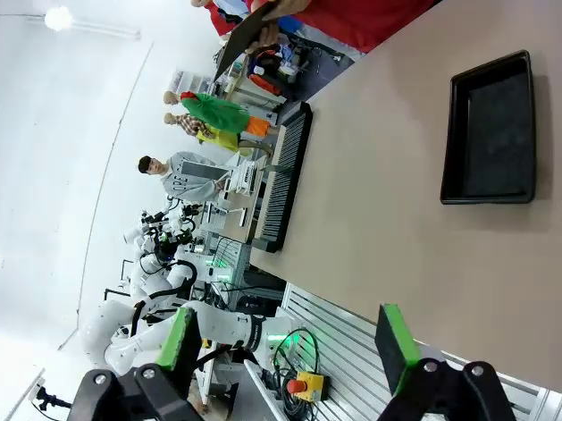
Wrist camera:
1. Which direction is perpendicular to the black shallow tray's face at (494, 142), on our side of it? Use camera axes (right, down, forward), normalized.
[-0.92, -0.25, -0.30]
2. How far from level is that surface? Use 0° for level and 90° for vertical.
2°.
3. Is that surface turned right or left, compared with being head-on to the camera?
Left.
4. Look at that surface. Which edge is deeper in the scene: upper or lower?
Upper.
